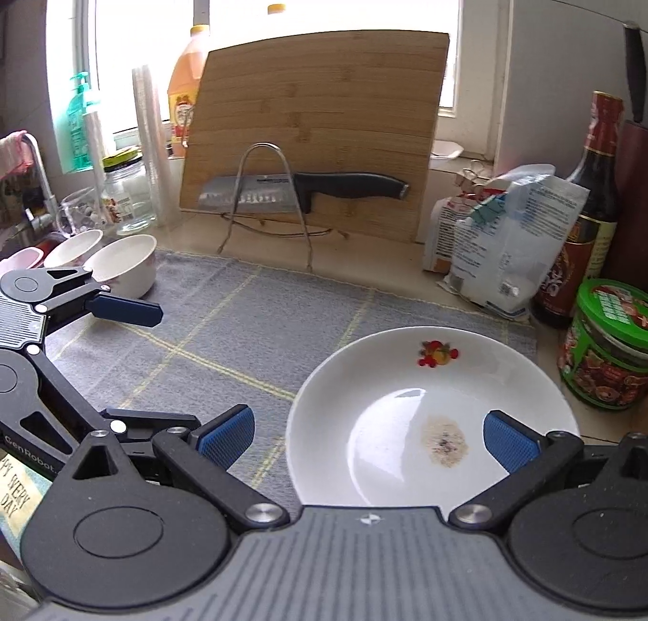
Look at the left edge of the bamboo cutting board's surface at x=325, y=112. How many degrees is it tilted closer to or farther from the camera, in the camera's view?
27° farther from the camera

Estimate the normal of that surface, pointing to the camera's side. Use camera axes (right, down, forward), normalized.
x=-0.43, y=0.22, z=-0.87

